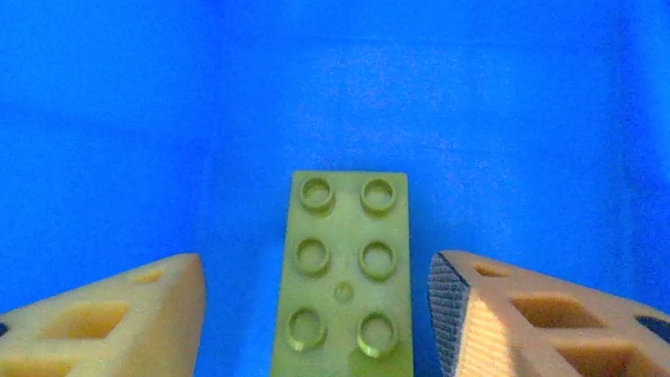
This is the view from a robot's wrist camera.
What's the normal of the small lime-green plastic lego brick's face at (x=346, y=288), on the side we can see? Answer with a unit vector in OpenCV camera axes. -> x=-0.06, y=-0.33, z=-0.94
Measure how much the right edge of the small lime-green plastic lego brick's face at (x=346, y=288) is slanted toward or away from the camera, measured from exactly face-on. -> 2° toward
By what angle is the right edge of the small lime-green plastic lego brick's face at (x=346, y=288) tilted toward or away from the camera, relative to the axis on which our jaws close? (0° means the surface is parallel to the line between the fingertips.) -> 6° toward
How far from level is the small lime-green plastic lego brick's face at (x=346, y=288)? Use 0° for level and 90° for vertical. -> 19°
